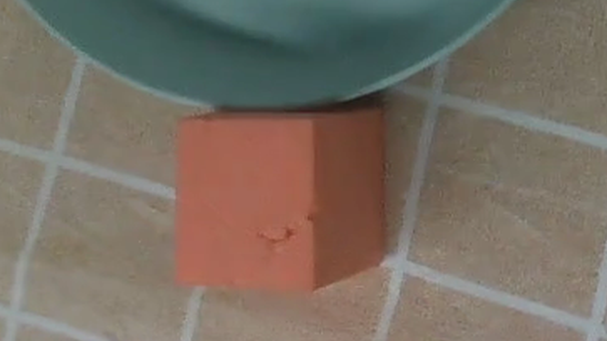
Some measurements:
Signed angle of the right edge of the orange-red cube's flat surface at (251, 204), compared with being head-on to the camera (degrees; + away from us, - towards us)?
-28

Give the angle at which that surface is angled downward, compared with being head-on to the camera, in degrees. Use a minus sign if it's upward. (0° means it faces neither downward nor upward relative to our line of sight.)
8

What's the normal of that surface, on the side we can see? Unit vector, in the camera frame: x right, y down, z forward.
[-0.44, 0.10, -0.89]

